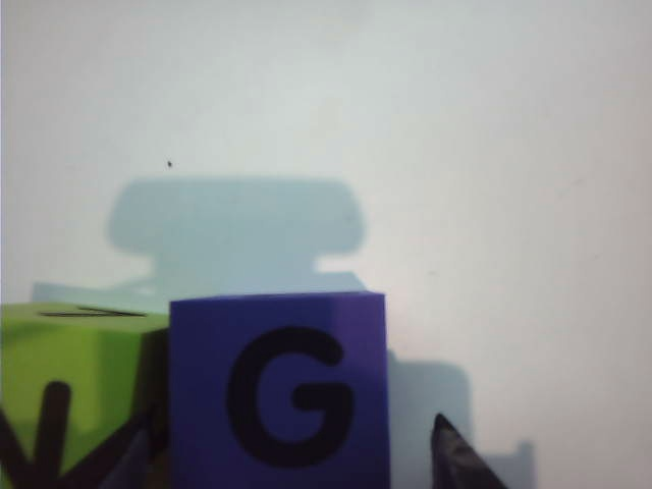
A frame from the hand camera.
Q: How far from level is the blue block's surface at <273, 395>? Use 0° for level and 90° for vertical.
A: 3°
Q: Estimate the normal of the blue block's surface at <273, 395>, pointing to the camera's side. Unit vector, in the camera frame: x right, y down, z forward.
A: (0.04, -0.06, -1.00)
